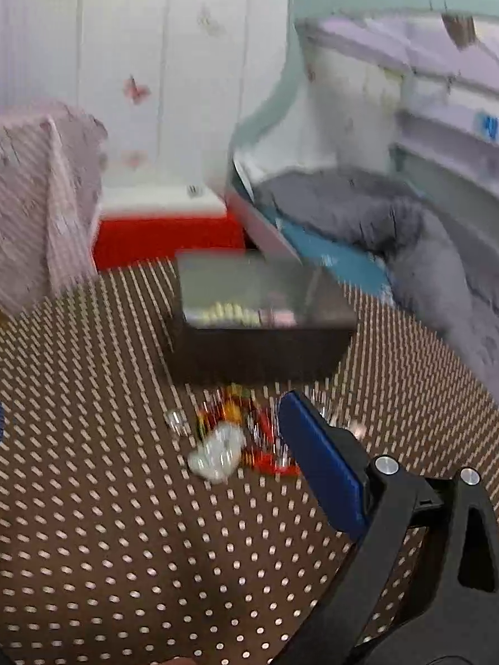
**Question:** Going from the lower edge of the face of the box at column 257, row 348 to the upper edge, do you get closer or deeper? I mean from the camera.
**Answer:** Closer

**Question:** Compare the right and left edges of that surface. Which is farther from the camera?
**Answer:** The right edge

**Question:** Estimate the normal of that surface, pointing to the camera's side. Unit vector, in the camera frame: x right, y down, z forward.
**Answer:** x=0.22, y=0.65, z=-0.72

